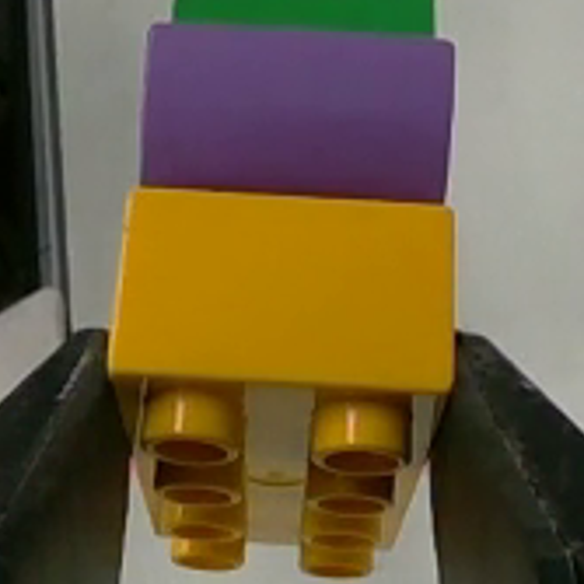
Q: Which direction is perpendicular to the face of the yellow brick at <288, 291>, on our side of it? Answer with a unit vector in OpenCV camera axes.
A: (0.01, -0.34, -0.94)
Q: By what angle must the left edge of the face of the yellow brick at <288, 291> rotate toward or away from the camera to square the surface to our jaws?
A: turn it 1° away from the camera
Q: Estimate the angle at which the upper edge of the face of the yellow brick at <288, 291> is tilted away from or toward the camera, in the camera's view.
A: 20° away
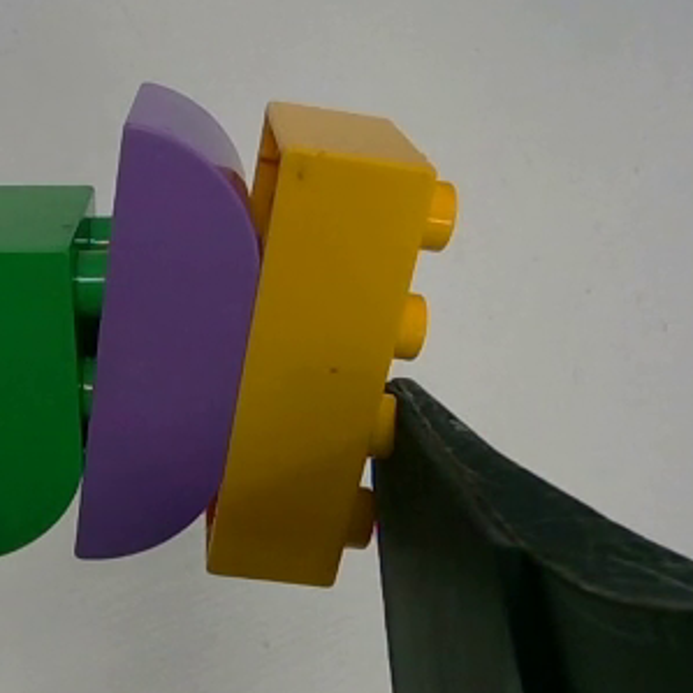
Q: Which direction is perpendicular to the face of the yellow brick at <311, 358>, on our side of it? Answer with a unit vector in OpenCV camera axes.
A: (0.14, 0.42, -0.90)
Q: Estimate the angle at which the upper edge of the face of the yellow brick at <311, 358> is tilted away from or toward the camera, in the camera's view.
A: 25° toward
